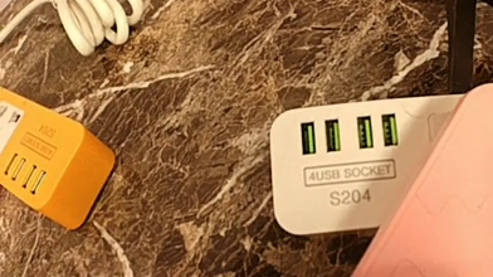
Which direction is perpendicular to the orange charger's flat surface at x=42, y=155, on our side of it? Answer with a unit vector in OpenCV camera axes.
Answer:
[-0.30, -0.47, -0.83]
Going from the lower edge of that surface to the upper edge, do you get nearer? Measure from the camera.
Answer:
nope
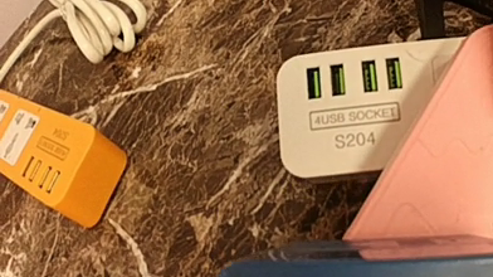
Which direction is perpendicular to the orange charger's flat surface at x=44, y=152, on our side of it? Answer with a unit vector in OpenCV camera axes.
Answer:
[-0.39, -0.47, -0.79]
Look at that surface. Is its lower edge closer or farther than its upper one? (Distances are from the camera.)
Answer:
closer
